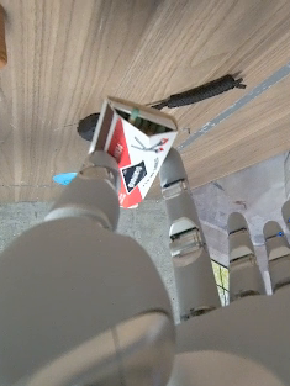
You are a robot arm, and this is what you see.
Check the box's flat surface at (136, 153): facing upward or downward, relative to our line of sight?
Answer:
Down.
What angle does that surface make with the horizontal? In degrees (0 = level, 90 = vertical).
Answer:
33°.
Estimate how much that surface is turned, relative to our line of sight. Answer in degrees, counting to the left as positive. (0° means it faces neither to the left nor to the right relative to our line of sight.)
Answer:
-7
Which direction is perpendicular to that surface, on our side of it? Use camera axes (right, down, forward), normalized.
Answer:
x=0.12, y=0.73, z=-0.68
